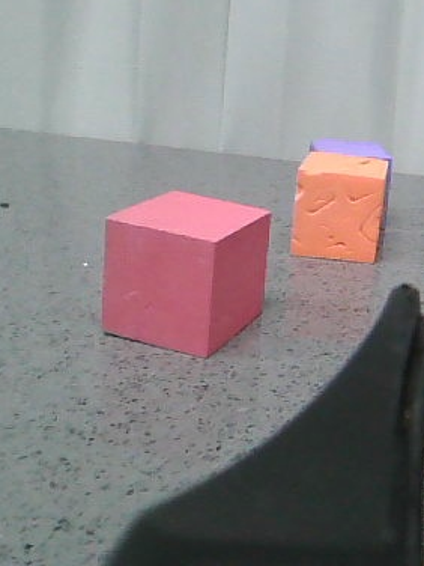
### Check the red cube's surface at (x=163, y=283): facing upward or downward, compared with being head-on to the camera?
Down

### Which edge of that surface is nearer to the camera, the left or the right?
Right

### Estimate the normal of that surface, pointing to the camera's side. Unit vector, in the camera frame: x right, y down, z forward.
[-0.50, 0.32, -0.81]

